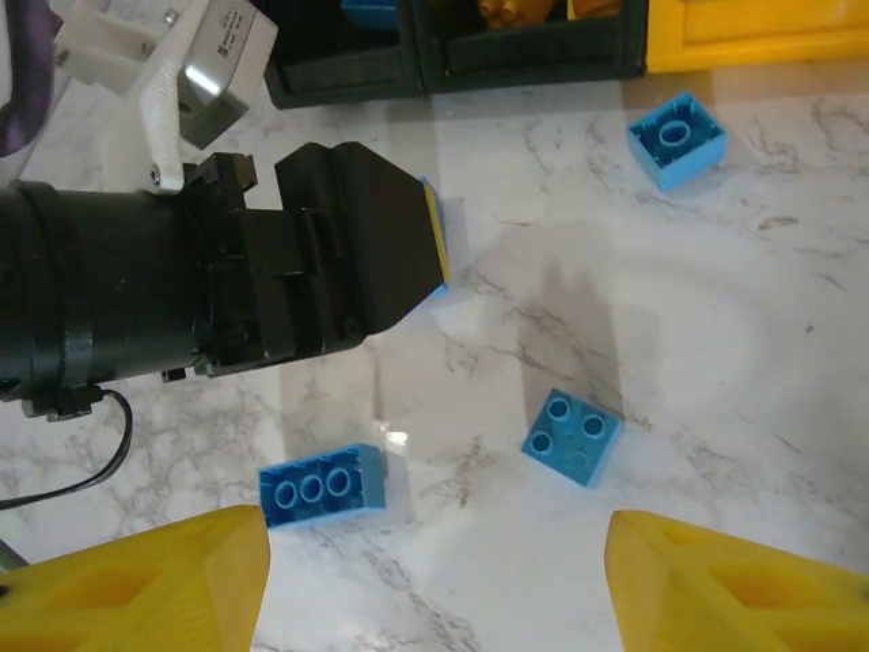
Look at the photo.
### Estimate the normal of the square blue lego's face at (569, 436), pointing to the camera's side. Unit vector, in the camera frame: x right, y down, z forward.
(-0.39, -0.27, -0.88)

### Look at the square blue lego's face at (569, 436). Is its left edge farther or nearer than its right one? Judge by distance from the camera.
farther

